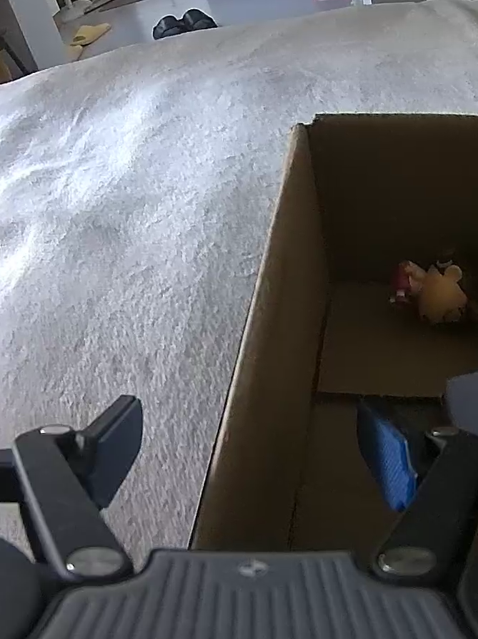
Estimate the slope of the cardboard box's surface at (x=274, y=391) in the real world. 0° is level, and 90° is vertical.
89 degrees
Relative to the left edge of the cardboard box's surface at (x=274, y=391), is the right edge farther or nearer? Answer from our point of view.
farther
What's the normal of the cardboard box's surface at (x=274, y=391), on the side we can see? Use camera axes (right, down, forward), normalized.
x=0.94, y=0.01, z=-0.33
